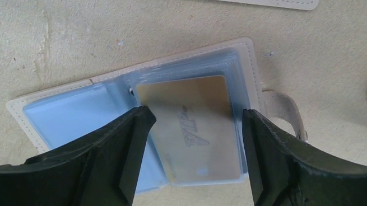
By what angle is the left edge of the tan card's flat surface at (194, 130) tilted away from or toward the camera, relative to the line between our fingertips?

Away from the camera by 2°.

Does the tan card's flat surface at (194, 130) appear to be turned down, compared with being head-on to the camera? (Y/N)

Y

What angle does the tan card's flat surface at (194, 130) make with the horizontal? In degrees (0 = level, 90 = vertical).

4°.

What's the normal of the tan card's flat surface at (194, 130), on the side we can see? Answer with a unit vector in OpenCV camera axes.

x=-0.11, y=0.52, z=-0.84

